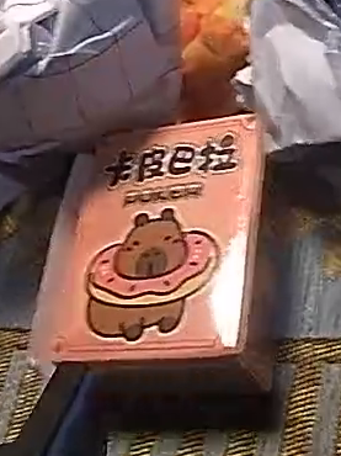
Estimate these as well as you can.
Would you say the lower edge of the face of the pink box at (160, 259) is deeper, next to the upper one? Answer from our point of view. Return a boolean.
False

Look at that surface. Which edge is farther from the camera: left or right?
Left

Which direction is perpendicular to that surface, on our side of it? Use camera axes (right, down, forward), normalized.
x=-0.40, y=-0.50, z=-0.77

